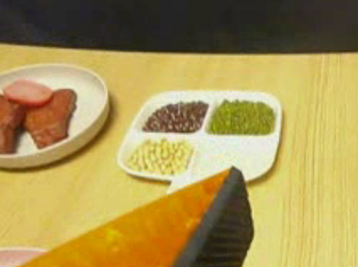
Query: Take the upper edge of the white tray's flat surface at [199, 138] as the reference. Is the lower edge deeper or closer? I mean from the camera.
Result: Closer
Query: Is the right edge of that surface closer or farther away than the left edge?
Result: Closer
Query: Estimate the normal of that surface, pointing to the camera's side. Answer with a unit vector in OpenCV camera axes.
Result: x=-0.23, y=-0.75, z=-0.62
